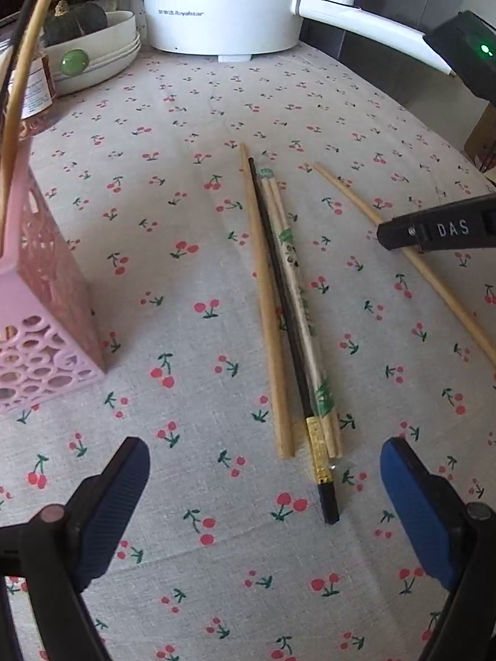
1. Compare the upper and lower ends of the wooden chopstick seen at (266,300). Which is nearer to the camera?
the lower end
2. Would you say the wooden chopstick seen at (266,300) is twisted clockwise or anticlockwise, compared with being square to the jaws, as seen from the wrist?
anticlockwise
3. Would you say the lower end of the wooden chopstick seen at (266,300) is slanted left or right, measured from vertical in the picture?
right
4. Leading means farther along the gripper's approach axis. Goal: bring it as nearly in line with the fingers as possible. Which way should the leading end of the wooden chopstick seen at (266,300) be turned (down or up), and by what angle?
turn it 51° down
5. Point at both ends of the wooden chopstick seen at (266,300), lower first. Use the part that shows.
(287,458) and (243,143)
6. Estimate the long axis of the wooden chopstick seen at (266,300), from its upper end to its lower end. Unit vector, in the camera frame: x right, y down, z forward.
(0.10, 0.89, -0.45)
